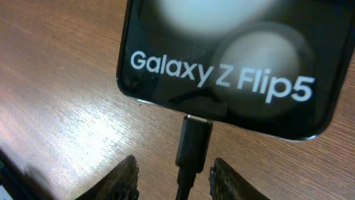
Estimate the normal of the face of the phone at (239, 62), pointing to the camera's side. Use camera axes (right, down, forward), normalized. (-0.32, 0.04, -0.95)
